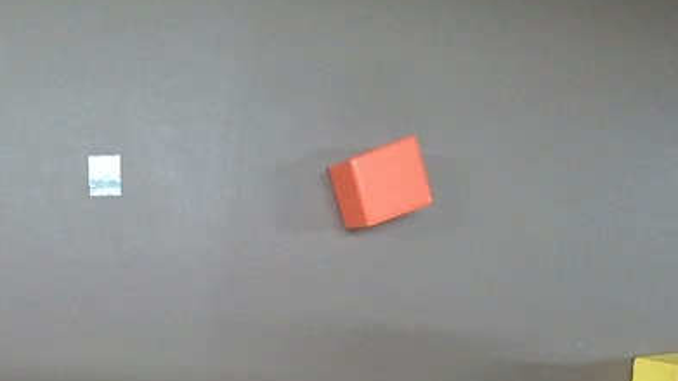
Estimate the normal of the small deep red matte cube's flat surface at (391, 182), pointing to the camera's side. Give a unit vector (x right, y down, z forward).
x=0.32, y=-0.08, z=-0.94
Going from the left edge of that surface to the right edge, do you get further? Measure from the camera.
yes
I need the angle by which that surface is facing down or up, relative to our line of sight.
up by 5°
